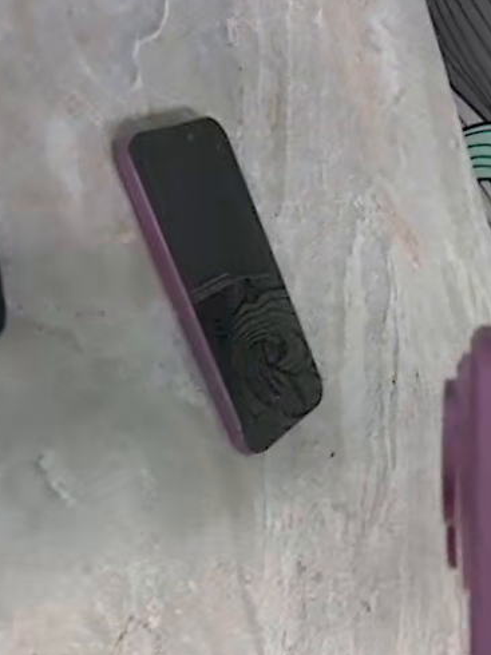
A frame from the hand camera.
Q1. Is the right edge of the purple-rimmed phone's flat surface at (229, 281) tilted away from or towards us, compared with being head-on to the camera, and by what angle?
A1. 49° away from us

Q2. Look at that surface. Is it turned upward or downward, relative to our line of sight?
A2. upward

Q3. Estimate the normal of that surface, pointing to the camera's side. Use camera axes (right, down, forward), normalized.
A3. [0.74, -0.24, -0.63]

